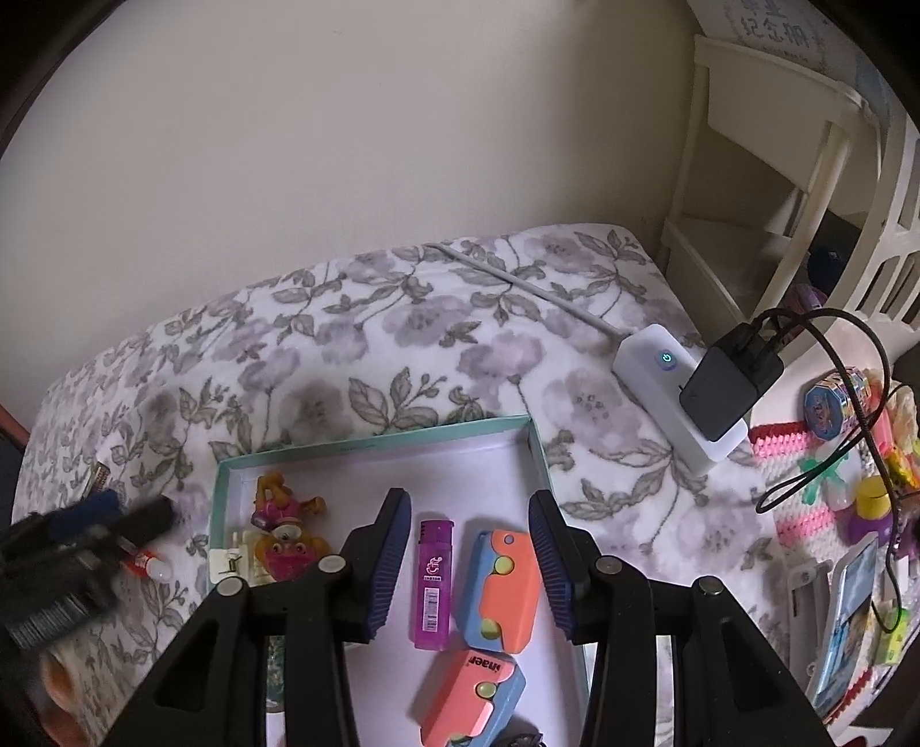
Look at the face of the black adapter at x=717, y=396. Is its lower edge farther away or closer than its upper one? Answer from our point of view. farther away
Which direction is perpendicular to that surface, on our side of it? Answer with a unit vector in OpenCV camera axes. [-0.86, 0.48, -0.16]
